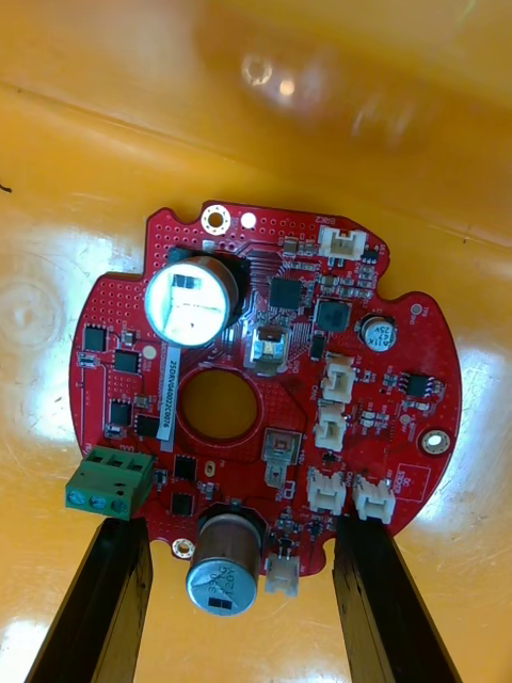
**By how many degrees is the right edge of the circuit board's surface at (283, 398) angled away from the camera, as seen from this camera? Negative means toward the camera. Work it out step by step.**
Normal (right, down, forward): [-0.11, 0.27, -0.96]
Result: -3

